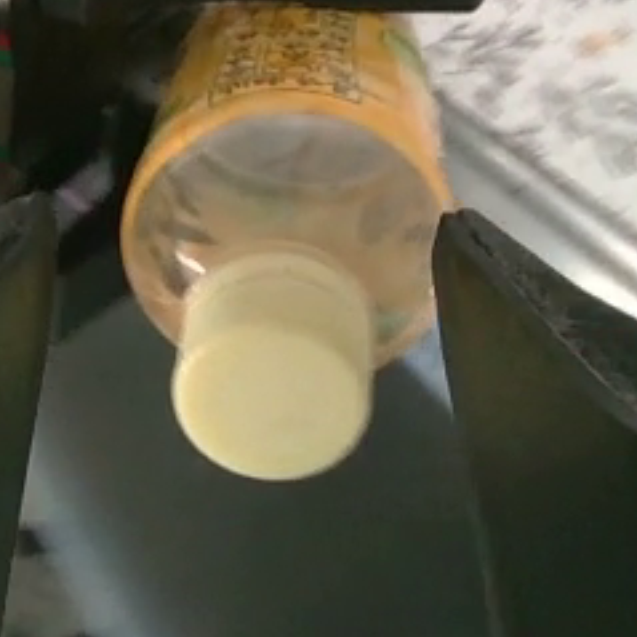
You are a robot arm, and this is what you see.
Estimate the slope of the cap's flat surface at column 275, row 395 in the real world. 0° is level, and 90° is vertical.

49 degrees.

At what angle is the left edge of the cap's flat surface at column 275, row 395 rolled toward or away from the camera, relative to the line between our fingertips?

4 degrees away.

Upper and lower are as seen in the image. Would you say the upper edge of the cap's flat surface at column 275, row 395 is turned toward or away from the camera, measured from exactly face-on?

Toward.

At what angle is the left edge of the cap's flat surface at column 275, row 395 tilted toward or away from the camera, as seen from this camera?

4 degrees away.

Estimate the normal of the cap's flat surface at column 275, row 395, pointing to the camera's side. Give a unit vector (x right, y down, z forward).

[-0.02, 0.45, -0.89]

